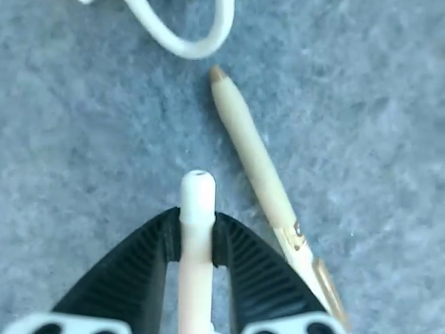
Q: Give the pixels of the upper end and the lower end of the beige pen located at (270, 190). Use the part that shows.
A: (210, 67) and (339, 331)
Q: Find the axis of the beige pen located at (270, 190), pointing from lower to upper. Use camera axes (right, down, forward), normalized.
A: [-0.44, -0.88, -0.19]
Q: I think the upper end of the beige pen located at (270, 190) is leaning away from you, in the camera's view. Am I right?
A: no
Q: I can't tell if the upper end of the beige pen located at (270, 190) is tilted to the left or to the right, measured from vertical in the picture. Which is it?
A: to the left
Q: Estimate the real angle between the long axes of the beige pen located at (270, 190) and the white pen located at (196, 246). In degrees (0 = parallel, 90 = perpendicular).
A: 27°
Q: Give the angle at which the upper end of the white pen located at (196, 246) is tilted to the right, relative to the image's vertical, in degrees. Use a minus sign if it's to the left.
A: 0
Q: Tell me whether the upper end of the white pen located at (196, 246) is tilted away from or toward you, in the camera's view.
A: toward me
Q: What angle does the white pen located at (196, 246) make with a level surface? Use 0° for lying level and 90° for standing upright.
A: 2°
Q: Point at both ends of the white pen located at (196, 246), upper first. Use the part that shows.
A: (196, 170) and (196, 333)
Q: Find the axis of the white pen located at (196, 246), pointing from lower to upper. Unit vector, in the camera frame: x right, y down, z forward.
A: [0.02, -0.97, -0.22]
